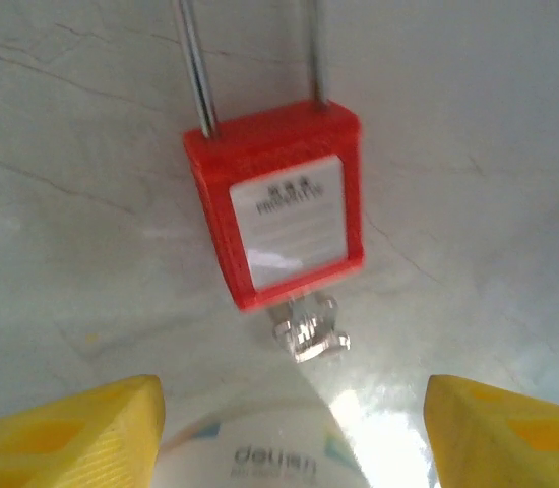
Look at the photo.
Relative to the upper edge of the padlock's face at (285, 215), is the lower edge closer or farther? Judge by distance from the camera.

Farther.

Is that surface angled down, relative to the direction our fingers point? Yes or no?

Yes.

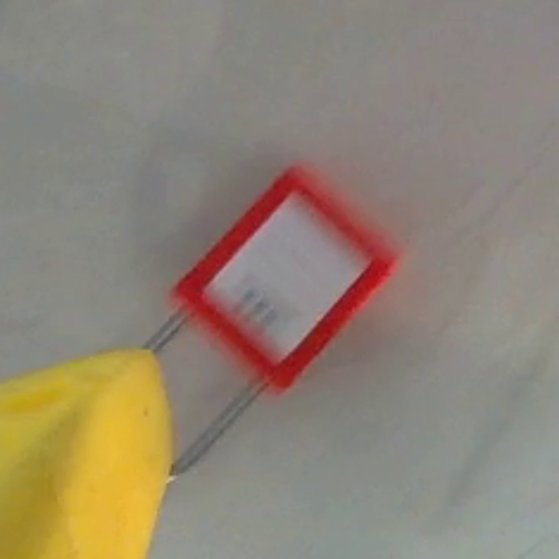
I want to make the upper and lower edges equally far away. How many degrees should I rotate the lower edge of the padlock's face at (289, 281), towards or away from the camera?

Turn it 5° towards the camera.

